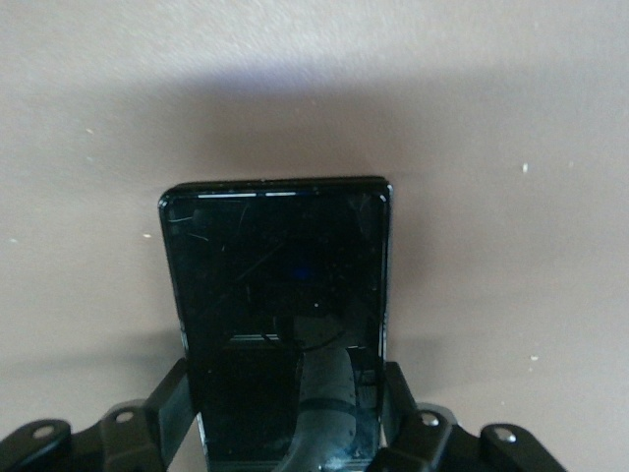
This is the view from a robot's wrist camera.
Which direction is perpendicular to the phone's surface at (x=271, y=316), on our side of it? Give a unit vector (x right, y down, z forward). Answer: (0.00, 0.31, -0.95)
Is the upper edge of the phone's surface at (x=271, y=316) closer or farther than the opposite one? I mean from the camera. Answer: Closer.
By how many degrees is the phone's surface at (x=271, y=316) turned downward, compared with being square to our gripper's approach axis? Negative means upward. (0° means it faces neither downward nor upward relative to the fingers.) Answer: 12
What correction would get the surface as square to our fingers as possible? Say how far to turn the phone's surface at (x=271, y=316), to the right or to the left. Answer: 0 degrees.
